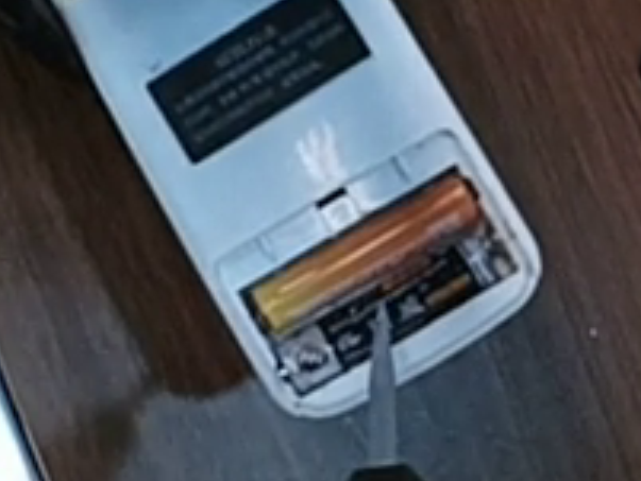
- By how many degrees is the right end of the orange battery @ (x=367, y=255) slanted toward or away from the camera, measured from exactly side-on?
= 2° toward
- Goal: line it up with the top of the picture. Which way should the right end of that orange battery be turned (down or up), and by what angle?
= turn it 30° down
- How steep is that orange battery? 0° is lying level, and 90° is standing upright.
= 20°
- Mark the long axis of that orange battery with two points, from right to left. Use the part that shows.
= (x=475, y=193) and (x=258, y=317)
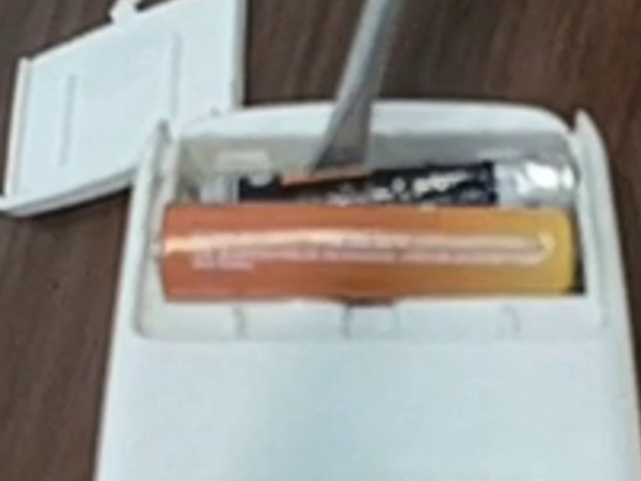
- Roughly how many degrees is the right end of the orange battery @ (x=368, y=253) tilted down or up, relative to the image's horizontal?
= 1° down
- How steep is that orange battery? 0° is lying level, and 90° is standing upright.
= 29°
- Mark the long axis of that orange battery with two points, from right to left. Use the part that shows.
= (x=575, y=256) and (x=160, y=251)
